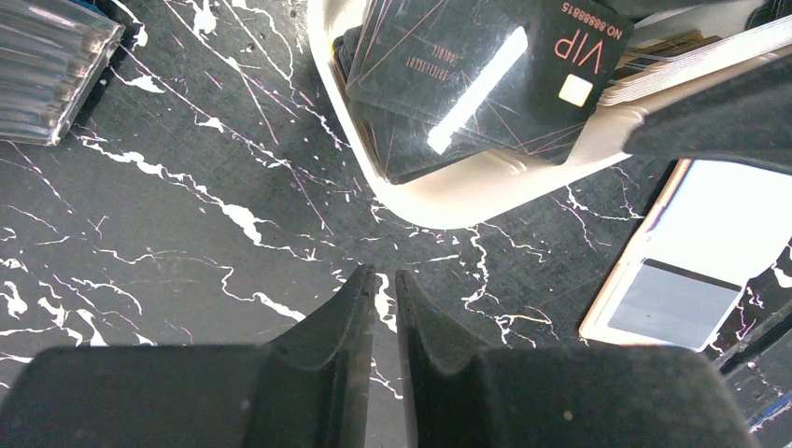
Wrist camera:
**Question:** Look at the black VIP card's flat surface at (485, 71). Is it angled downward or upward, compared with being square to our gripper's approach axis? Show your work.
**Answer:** Normal (right, down, forward): (0.15, 0.37, -0.92)
Fingers: (-0.01, -0.76, 0.65)
Result: up

